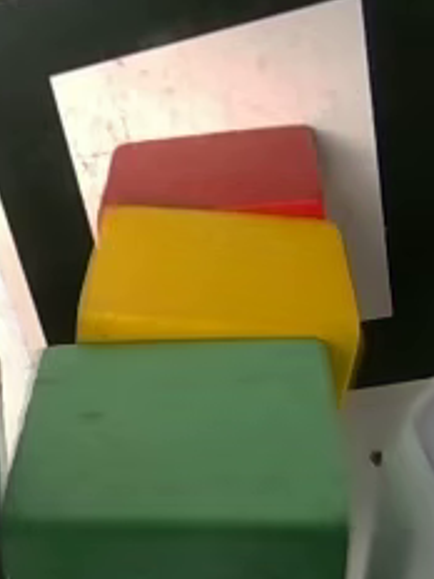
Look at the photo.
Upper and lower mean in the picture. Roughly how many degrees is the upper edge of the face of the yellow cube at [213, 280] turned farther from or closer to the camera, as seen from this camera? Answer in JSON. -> {"direction": "farther", "degrees": 62}
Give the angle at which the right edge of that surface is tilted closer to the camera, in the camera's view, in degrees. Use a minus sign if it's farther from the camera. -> -5
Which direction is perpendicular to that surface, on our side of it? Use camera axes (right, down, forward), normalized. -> (0.04, -0.88, -0.48)
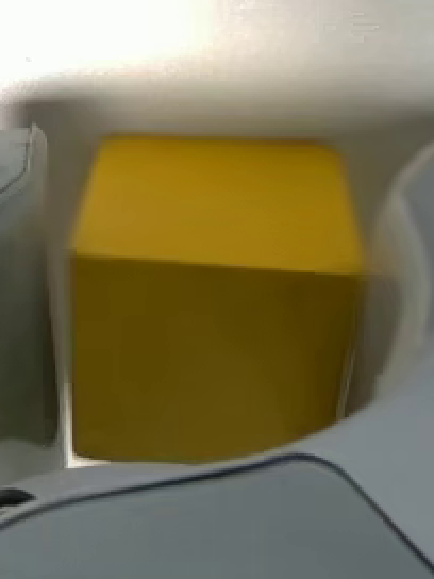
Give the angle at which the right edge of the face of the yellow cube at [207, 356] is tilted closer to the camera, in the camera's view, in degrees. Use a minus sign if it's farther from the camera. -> 2
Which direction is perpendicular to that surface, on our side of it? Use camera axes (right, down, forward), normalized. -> (-0.02, 0.48, -0.87)
